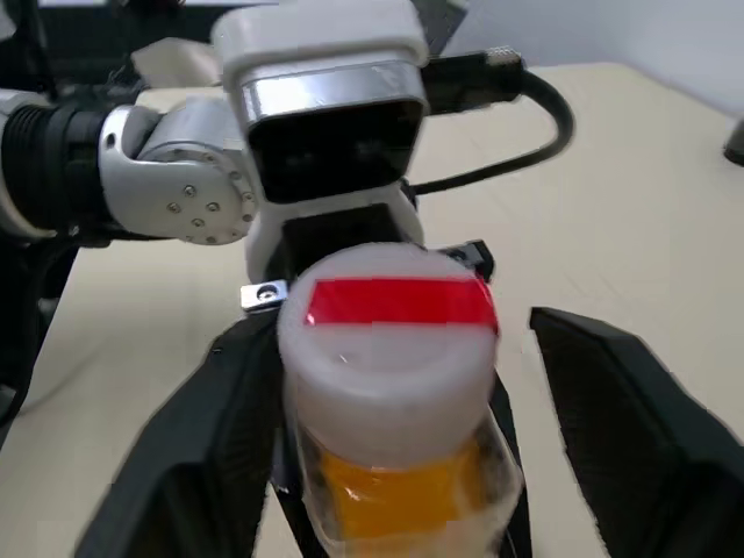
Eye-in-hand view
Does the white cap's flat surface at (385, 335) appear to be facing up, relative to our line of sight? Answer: Yes.
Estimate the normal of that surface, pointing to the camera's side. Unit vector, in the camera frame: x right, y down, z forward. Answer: (-0.01, -0.62, -0.78)
